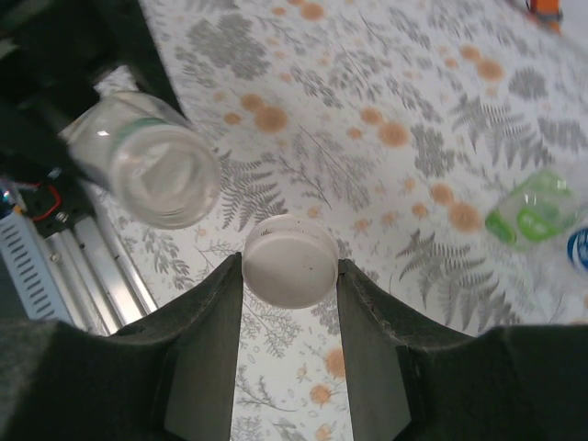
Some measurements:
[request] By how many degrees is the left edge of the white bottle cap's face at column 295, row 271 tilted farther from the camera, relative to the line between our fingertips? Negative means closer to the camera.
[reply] 2
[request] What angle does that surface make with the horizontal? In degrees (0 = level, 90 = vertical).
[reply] 46 degrees.
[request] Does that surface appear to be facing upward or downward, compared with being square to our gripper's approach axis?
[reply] Upward.
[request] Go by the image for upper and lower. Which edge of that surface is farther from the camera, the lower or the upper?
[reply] The lower edge.
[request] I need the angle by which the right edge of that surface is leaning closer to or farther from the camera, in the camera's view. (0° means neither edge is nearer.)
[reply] 3 degrees closer to the camera.
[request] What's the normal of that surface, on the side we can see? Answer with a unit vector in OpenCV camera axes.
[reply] (-0.05, 0.42, -0.91)
